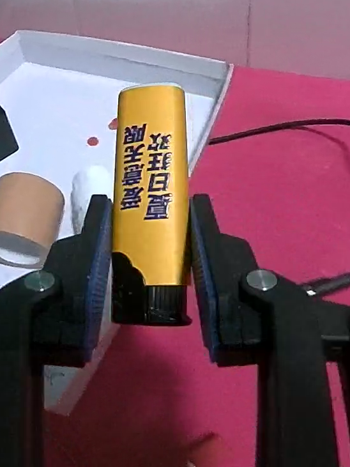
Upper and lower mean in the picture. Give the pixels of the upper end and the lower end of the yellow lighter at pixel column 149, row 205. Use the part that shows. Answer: column 153, row 84 and column 146, row 325
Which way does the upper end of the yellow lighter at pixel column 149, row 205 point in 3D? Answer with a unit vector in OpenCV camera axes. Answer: x=0.00, y=-0.98, z=0.21
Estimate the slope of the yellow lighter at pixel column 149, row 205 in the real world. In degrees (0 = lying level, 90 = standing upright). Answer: 18°.
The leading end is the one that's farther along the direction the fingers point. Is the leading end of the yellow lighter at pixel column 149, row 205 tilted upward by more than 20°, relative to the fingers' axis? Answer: Yes.
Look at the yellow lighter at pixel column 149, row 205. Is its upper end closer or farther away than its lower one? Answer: Farther away.
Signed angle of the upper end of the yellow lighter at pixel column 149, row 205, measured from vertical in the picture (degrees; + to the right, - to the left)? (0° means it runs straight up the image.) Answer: 2
